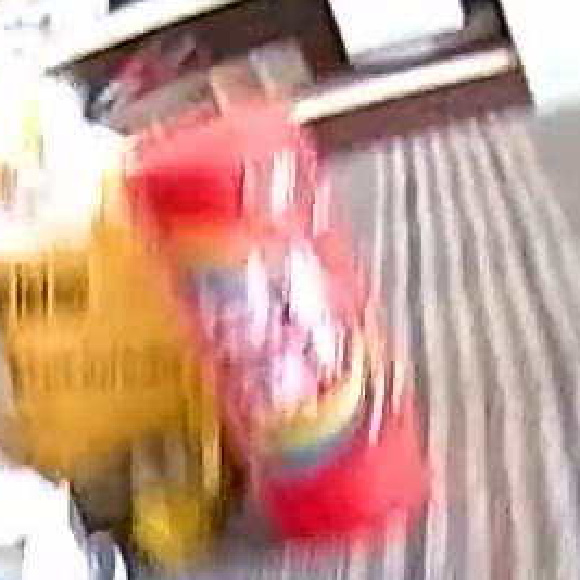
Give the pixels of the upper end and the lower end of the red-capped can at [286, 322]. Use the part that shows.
[211, 111] and [360, 538]
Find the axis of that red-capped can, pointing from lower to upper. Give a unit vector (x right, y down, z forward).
[-0.30, -0.92, -0.26]
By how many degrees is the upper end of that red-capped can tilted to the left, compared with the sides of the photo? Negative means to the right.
19
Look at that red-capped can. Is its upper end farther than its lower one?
nope
